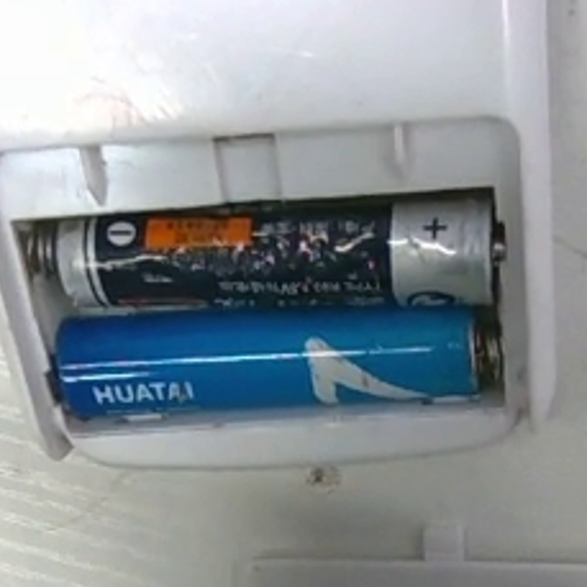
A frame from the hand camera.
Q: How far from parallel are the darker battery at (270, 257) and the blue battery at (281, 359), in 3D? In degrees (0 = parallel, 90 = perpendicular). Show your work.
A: Ends: left (24, 270); right (503, 246)
Axis, right to left (right, down, forward): x=-0.97, y=0.06, z=0.23
Other ends: right (498, 350); left (54, 369)
Other axis, left to right: x=0.98, y=-0.06, z=-0.19
Result: 2°
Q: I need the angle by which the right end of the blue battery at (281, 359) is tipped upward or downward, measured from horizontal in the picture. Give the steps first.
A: Ends: right (498, 350); left (54, 369)
Result: 2° up
